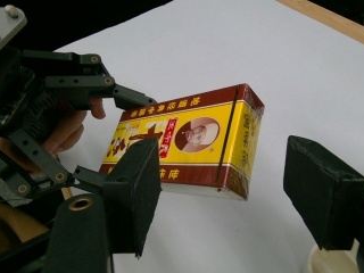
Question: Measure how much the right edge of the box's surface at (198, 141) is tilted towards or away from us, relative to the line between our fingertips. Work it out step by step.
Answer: Normal (right, down, forward): x=-0.65, y=-0.41, z=-0.64
Line between the fingertips: x=1.00, y=0.01, z=-0.07
Result: 37 degrees towards.

